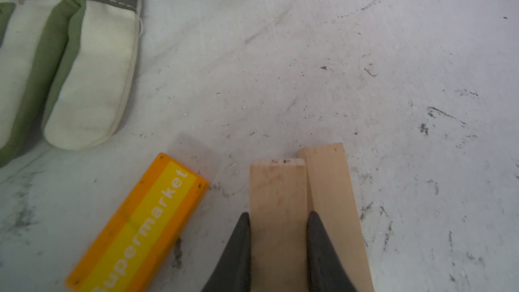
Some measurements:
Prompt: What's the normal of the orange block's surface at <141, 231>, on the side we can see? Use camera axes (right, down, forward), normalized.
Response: x=0.09, y=-0.13, z=-0.99

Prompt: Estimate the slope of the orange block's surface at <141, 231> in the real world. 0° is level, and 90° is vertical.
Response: 1 degree

